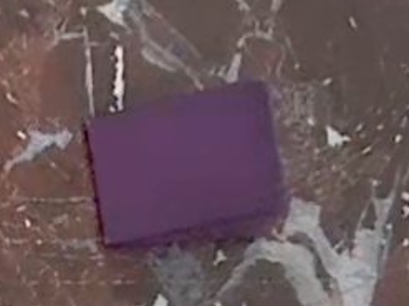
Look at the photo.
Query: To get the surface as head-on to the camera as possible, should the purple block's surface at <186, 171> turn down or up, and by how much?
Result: turn it down by 10°
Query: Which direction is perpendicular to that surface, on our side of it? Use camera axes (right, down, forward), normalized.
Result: x=-0.01, y=-0.19, z=-0.98
